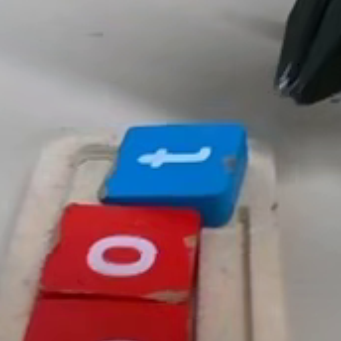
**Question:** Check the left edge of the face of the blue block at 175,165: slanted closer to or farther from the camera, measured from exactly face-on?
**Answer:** farther

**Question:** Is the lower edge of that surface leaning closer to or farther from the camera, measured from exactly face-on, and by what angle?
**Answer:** 55° closer

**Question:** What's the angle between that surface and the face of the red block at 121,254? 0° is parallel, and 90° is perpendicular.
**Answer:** 7°

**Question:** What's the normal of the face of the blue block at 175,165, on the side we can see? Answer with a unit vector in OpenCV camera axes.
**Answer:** [-0.13, -0.81, -0.57]

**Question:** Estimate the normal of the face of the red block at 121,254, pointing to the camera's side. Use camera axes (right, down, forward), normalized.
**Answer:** [-0.01, -0.84, -0.54]

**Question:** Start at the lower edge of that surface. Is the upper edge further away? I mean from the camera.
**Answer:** yes

